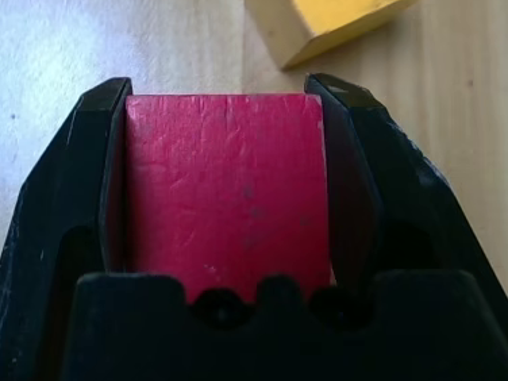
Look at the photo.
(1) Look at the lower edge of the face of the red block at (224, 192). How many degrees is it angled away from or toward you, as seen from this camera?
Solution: 1 degree away from me
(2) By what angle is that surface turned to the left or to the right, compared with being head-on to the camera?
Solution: 5 degrees to the right
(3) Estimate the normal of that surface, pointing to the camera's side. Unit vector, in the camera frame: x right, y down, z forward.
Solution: (0.13, 0.01, -0.99)
